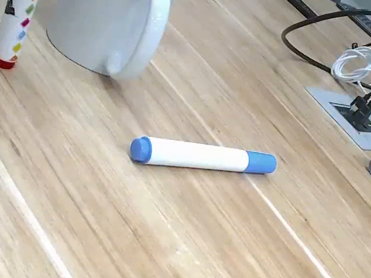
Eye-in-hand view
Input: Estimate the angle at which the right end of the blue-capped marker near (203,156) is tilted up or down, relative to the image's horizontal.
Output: 7 deg down.
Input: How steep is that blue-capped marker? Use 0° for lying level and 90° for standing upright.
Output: 0 deg.
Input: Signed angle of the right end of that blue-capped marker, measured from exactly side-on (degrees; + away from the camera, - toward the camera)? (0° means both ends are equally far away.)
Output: 41
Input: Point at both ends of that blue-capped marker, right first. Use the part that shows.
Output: (276,165) and (129,148)
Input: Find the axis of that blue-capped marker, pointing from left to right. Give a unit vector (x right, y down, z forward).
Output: x=0.78, y=0.10, z=0.62
